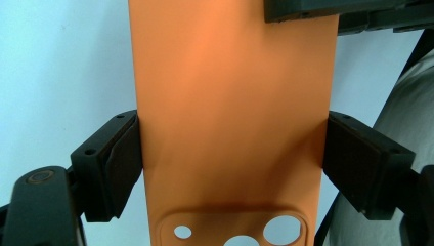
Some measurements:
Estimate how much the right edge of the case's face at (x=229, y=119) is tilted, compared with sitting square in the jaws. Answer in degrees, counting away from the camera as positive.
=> 3
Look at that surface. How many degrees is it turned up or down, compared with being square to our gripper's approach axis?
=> Up by 2 degrees
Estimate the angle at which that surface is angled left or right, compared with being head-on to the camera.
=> Right by 6 degrees
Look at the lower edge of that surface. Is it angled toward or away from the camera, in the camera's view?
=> Away from the camera
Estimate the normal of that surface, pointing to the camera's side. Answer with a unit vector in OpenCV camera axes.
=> (0.05, 0.26, -0.96)
